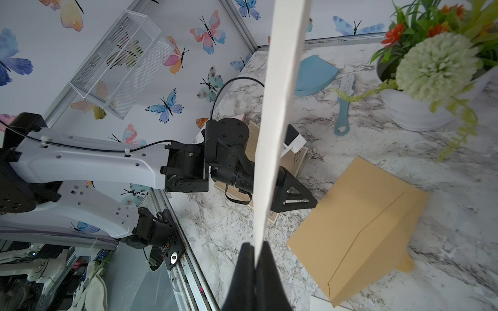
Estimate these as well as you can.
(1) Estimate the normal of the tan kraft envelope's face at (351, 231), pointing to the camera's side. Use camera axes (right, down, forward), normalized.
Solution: [-0.60, -0.52, -0.61]
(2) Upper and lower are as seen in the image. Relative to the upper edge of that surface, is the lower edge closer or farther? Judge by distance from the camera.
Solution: closer
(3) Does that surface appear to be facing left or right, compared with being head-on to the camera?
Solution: left
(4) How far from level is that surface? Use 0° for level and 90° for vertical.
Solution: 7°
